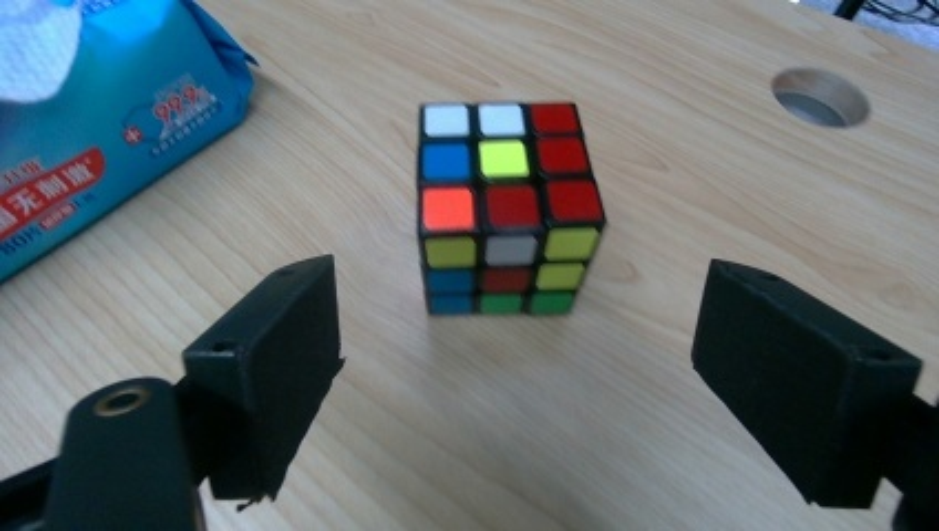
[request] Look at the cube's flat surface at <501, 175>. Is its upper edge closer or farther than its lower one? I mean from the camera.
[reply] Farther
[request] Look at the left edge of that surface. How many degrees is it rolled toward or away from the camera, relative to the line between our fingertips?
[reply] 0°
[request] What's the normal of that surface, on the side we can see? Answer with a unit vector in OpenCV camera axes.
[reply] (0.01, -0.51, -0.86)
